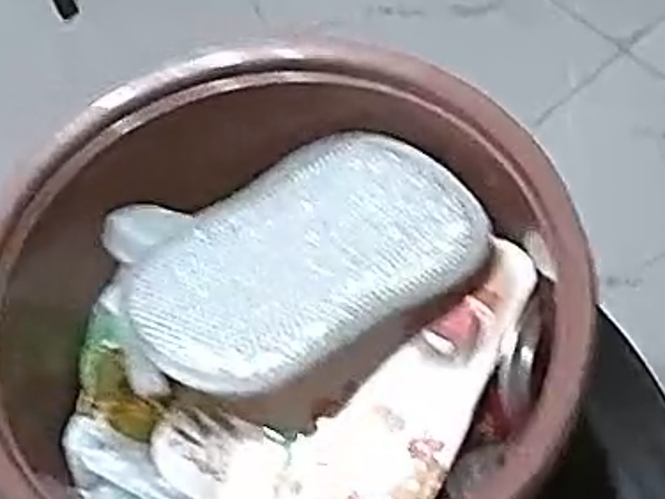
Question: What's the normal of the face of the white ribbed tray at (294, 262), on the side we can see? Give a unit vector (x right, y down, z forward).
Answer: x=0.10, y=-0.49, z=-0.87

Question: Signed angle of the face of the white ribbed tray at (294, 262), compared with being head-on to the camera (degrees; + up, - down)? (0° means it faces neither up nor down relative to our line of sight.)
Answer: 29

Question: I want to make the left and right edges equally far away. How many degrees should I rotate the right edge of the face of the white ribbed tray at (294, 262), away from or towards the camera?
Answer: turn it 5 degrees towards the camera

